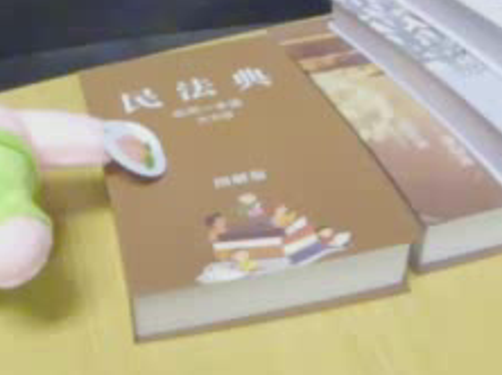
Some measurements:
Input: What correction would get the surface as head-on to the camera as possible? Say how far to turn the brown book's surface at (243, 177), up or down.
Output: Turn it 52 degrees down.
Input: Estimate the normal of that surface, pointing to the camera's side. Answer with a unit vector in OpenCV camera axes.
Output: (0.01, -0.78, -0.63)
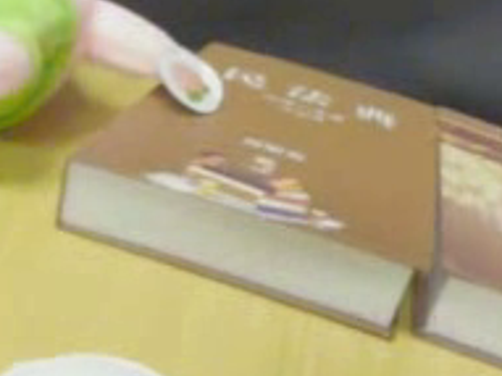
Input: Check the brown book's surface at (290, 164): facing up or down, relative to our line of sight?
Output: Up.
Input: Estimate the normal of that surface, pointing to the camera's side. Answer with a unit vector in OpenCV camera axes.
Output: (0.26, -0.87, -0.43)
